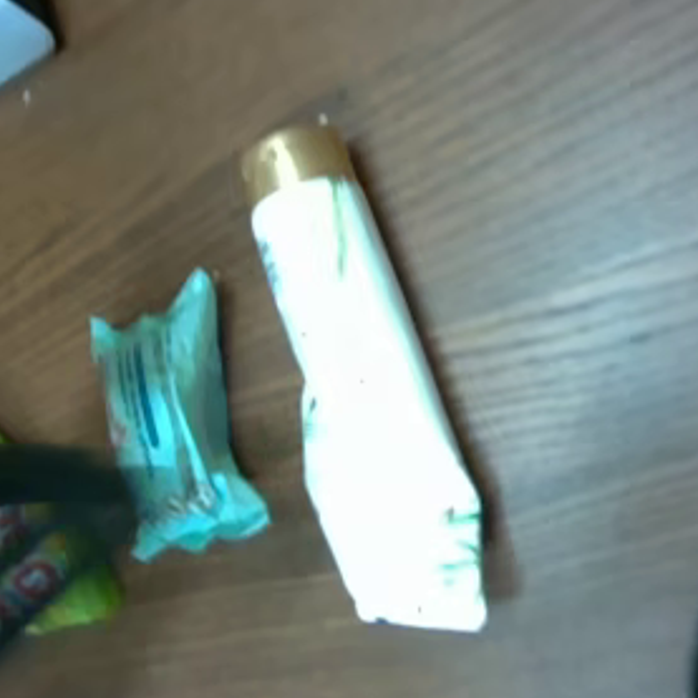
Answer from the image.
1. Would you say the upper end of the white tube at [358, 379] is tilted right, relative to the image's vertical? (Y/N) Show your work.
Ends: upper [291, 128]; lower [427, 642]
Result: N
